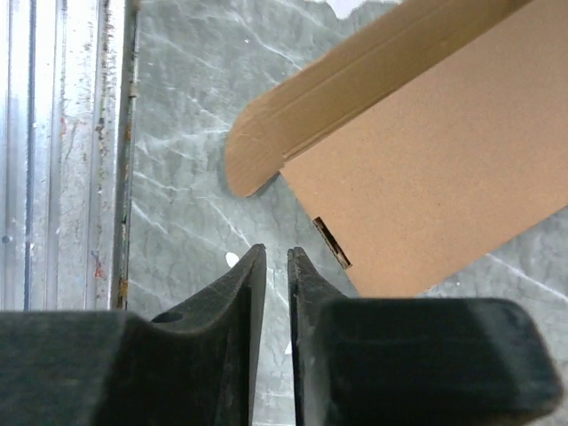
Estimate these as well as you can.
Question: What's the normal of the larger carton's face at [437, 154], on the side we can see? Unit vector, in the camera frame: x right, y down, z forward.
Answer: x=-0.08, y=0.10, z=-0.99

